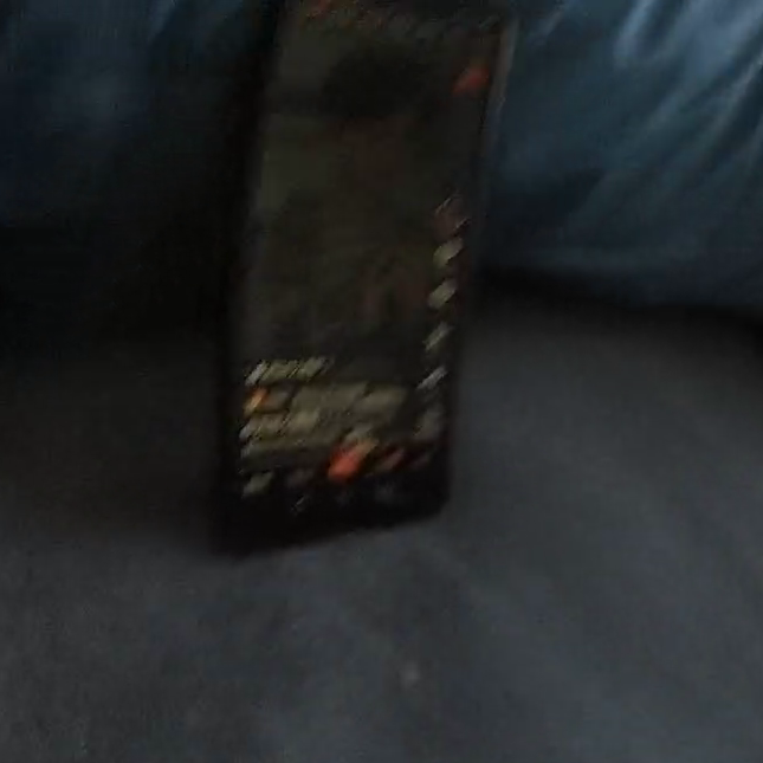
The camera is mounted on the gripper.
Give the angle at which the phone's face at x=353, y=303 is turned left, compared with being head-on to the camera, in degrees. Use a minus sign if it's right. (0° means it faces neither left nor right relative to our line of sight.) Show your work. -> Normal (right, down, forward): (0.46, 0.08, -0.88)
Result: -25
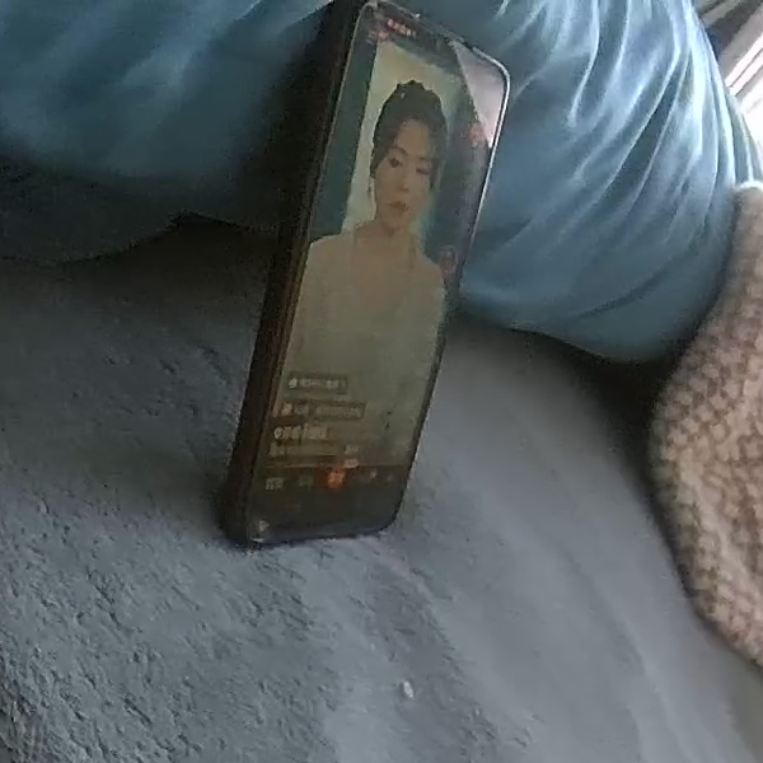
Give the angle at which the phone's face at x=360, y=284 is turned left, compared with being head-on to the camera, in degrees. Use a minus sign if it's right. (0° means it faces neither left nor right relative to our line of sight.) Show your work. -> Normal (right, down, forward): (0.76, 0.27, -0.59)
Result: -50
